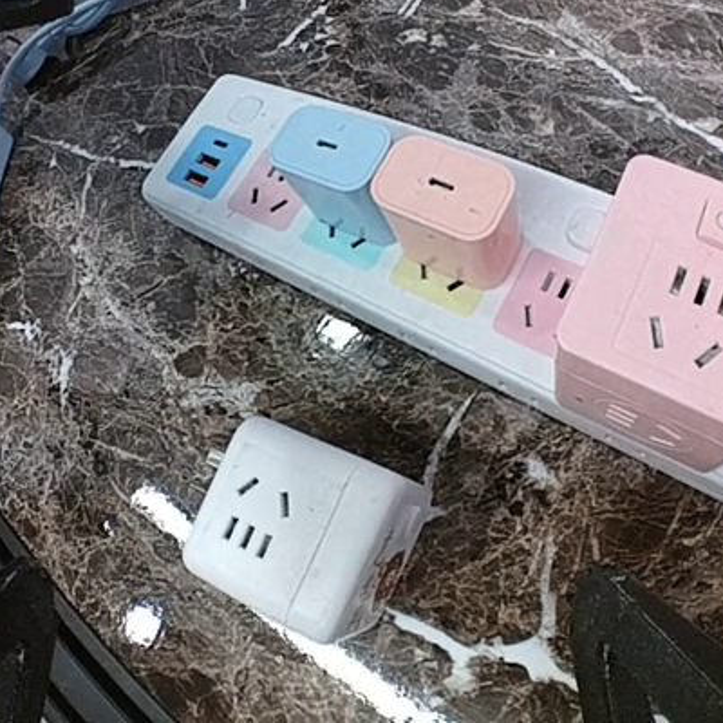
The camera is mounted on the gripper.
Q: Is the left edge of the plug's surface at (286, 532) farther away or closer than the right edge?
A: farther away
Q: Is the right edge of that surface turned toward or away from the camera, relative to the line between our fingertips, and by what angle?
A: 20 deg toward
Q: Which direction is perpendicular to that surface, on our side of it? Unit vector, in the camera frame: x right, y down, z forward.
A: (-0.29, -0.29, -0.91)
